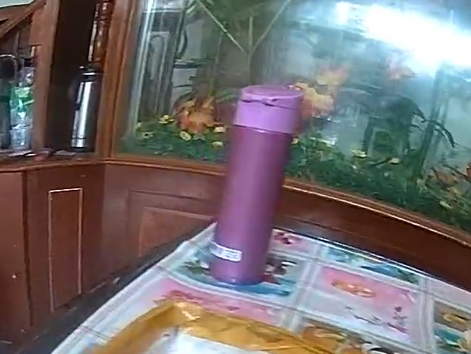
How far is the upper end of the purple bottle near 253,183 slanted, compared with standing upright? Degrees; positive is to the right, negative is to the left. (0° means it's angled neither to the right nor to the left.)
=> -2
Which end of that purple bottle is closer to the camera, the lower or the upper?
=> The upper end
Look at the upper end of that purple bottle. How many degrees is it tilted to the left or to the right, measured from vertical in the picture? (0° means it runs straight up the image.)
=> 9 degrees to the right
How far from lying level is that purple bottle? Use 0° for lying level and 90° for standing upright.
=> 88 degrees
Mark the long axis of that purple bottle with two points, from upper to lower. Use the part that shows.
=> 270,83 and 237,284
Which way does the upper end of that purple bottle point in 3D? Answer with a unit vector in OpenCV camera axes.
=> [0.13, -0.98, -0.15]
